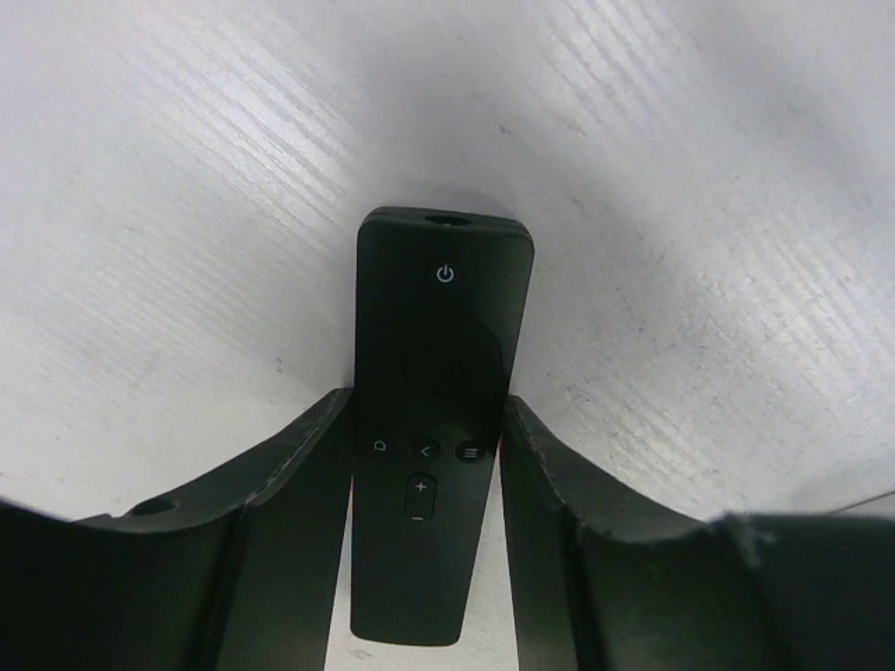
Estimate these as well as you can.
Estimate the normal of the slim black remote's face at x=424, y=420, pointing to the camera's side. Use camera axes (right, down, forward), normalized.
(-0.01, 0.46, -0.89)
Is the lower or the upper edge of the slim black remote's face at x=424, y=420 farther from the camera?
Lower
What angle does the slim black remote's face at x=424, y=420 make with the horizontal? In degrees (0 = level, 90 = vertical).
3°
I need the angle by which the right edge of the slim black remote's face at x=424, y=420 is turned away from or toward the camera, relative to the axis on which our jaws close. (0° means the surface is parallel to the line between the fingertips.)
0°
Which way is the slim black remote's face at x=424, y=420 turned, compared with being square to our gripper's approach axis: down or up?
Up
